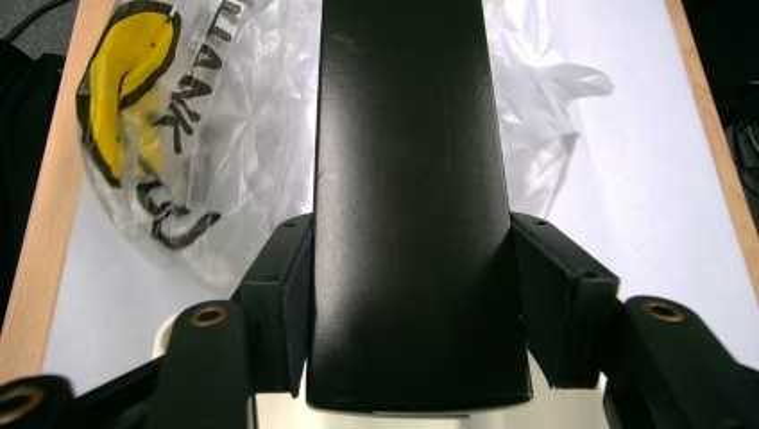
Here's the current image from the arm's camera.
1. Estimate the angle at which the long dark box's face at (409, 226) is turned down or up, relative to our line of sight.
up by 15°
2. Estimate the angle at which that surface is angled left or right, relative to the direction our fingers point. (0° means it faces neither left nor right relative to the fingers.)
right by 2°
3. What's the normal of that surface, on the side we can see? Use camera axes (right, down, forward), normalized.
(0.04, -0.29, -0.96)
